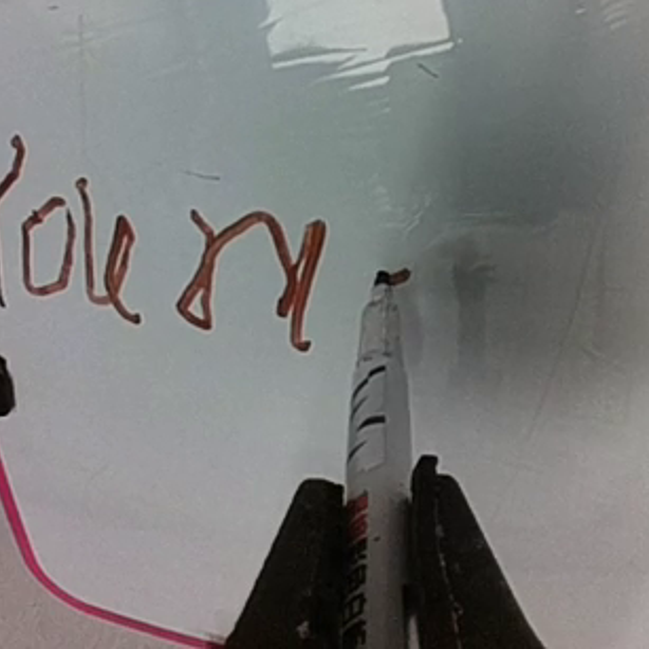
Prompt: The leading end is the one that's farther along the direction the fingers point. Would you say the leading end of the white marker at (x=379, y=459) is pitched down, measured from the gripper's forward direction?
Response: Yes.

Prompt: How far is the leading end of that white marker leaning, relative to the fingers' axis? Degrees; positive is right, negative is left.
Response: 1

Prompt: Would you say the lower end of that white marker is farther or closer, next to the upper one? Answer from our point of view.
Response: Closer.

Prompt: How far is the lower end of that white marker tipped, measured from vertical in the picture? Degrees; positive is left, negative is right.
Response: 1

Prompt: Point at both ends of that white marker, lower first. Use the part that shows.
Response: (x=376, y=648) and (x=381, y=271)

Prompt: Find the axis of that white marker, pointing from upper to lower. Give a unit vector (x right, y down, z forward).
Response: x=-0.08, y=0.40, z=-0.91

